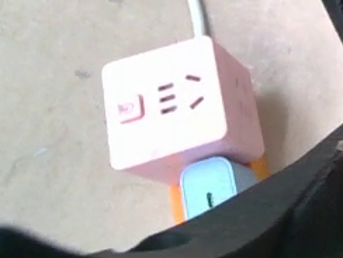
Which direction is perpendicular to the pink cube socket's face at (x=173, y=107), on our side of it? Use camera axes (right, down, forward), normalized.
(-0.41, -0.21, -0.89)
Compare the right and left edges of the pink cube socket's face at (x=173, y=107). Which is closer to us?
The right edge.
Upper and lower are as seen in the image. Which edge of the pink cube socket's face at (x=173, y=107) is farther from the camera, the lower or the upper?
The upper edge.
